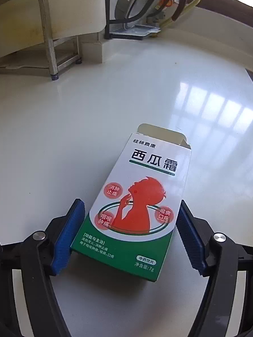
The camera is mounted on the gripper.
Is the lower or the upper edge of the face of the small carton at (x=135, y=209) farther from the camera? the upper edge
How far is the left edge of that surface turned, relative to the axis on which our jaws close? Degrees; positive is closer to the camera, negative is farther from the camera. 0
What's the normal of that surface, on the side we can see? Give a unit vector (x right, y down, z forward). [0.00, -0.56, -0.83]
